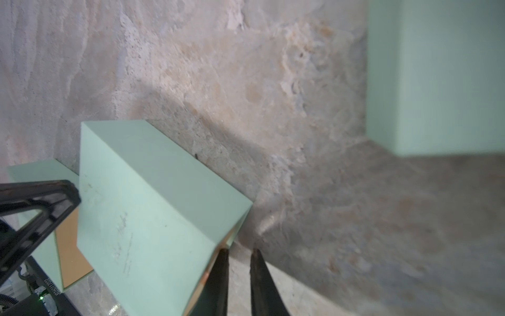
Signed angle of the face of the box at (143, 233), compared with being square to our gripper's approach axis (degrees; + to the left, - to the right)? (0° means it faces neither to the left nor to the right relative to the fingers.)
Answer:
26
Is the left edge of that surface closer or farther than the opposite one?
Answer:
farther
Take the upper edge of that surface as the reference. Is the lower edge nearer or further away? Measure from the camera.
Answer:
further away
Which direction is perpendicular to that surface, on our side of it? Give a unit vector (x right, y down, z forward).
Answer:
x=-0.37, y=0.17, z=-0.91
